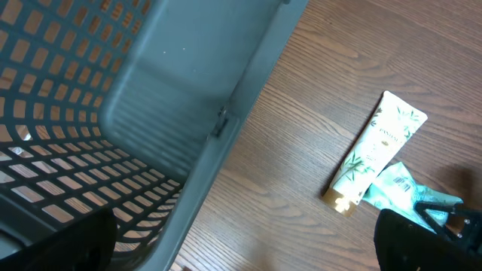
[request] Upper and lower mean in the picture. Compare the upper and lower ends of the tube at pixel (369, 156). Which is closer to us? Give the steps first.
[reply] Ends: lower (333, 208); upper (408, 100)
Axis, upper to lower (right, down, forward): x=-0.61, y=0.79, z=-0.10
Result: the lower end
